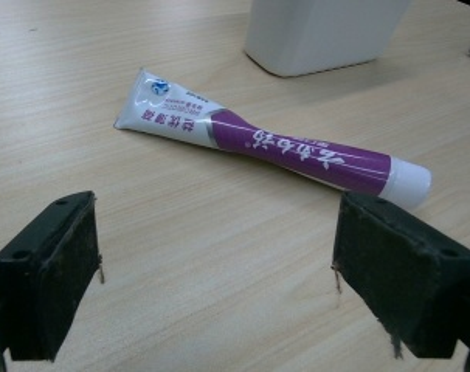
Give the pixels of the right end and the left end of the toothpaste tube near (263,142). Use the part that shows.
(426,195) and (121,96)
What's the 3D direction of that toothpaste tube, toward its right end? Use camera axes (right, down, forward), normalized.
[0.93, 0.34, -0.11]
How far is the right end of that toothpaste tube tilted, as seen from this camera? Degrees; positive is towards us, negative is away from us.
5
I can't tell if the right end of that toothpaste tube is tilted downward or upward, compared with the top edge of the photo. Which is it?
downward
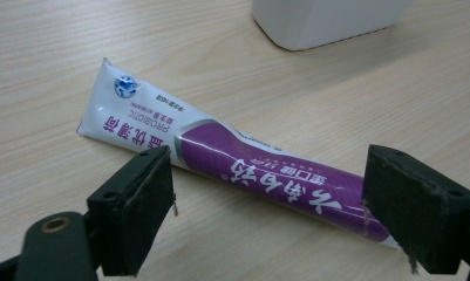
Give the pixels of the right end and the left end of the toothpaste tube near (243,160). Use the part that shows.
(400,232) and (89,89)
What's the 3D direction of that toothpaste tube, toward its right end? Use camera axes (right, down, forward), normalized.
[0.90, 0.40, -0.18]
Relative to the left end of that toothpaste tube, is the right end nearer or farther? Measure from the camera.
nearer
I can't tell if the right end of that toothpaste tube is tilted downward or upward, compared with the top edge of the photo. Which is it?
downward
